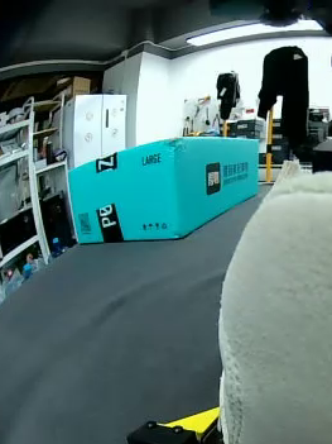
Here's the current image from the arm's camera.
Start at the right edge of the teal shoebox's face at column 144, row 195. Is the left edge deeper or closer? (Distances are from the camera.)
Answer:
deeper
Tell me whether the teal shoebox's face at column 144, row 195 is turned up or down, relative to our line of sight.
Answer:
down
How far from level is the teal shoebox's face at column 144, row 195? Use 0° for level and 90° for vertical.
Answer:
89 degrees
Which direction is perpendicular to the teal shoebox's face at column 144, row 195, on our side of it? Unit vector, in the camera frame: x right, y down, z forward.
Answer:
x=-0.55, y=0.29, z=-0.78
